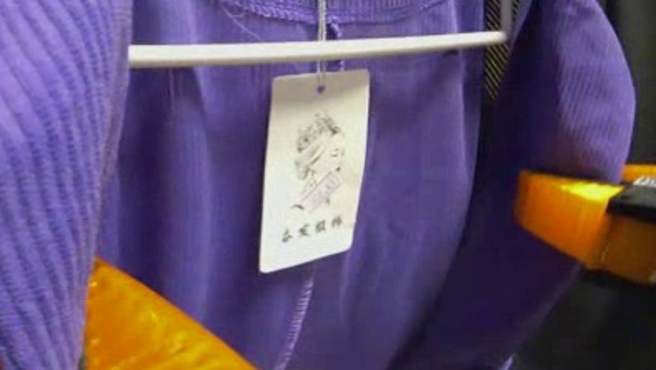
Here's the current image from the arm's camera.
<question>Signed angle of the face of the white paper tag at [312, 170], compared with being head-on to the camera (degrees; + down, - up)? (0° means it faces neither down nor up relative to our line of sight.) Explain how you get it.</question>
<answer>Normal (right, down, forward): [0.58, 0.27, -0.77]
Result: 17</answer>
